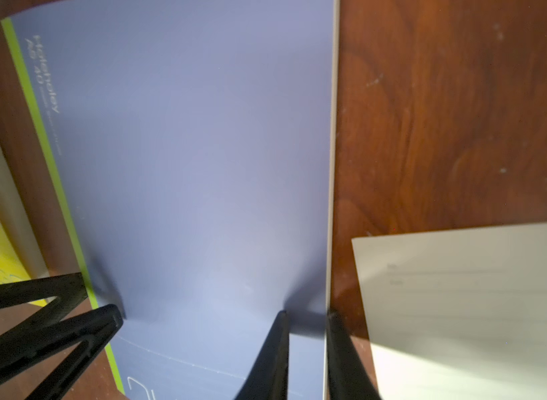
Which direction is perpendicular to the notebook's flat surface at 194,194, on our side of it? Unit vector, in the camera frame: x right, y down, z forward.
[-0.43, 0.28, -0.86]

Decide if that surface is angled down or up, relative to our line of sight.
down

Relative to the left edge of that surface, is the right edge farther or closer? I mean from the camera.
closer

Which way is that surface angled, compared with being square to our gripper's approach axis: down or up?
up

